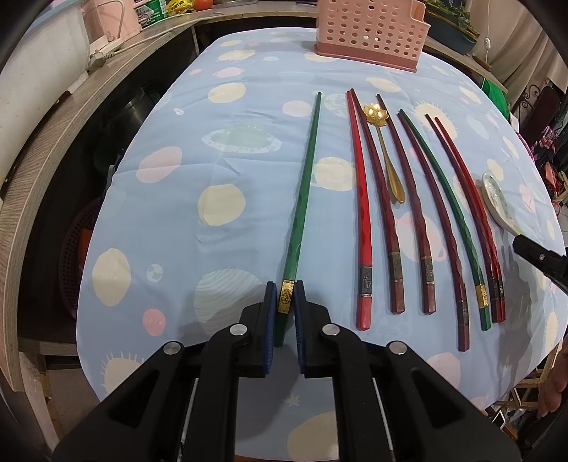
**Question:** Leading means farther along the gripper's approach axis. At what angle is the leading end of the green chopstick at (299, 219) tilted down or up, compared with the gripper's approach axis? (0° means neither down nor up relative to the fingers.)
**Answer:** 51° up

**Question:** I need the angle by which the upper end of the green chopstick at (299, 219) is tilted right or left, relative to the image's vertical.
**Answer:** 10° right

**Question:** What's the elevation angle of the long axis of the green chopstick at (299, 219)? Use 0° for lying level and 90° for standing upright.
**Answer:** 0°

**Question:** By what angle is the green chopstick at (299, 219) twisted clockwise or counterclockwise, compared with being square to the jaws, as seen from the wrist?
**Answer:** 13° clockwise

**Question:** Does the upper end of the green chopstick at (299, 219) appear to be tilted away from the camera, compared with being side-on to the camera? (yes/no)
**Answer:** yes

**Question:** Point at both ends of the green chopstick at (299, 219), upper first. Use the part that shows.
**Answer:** (319, 92) and (275, 346)

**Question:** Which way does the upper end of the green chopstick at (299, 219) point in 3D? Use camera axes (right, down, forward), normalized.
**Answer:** [0.18, -0.90, 0.39]

